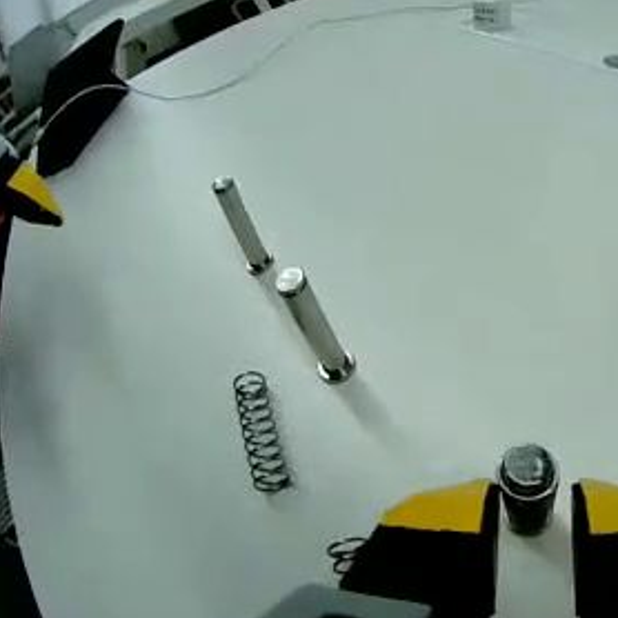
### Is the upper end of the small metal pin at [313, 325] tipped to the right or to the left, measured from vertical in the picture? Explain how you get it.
Ends: upper [285, 268]; lower [344, 380]
Result: left

